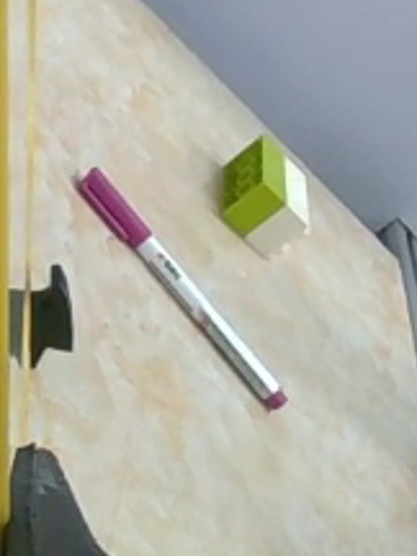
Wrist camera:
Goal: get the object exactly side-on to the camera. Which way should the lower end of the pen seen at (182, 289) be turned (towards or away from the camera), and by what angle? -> turn it towards the camera by 6°
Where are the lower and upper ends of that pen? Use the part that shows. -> (282, 405) and (85, 175)
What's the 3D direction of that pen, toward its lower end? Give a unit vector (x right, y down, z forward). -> x=0.64, y=0.76, z=0.11
